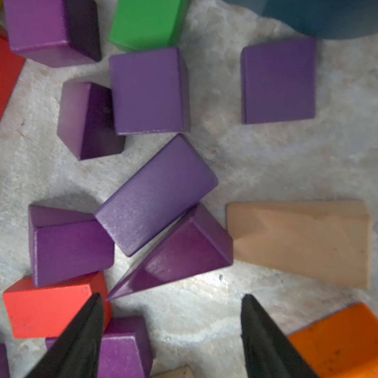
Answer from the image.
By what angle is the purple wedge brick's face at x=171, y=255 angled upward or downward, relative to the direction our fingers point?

up by 17°

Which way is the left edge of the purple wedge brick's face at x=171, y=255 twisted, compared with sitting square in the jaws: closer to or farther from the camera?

farther

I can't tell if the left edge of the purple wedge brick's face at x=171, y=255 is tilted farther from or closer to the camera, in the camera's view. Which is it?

farther

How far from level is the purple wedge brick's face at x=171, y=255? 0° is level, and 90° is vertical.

1°

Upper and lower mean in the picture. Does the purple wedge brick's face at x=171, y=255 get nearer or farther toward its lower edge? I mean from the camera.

farther

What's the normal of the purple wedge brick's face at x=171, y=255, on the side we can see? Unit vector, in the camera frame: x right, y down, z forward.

(-0.12, 0.23, -0.97)

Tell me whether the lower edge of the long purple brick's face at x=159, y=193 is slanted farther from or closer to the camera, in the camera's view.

farther

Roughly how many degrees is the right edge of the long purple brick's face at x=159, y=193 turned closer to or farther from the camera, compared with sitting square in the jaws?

closer by 6°

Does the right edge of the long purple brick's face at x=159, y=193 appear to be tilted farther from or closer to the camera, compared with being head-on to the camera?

closer

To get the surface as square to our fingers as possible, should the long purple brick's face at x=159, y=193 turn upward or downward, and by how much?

turn it down by 14°

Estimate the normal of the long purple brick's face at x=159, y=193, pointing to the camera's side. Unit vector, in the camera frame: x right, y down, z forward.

(-0.07, 0.28, -0.96)

